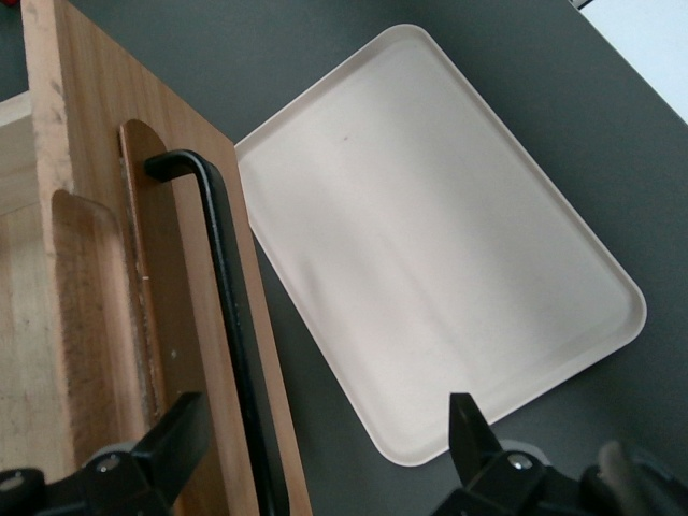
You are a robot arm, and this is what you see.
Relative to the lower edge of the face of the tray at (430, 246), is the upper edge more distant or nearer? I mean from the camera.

more distant

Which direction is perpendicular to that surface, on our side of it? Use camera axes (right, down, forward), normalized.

(-0.27, -0.14, -0.95)

